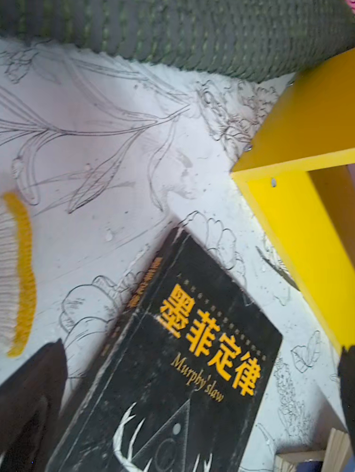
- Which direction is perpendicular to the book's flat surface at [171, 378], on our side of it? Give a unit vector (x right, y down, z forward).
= (0.60, -0.01, -0.80)
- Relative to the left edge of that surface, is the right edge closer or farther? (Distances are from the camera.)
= Farther
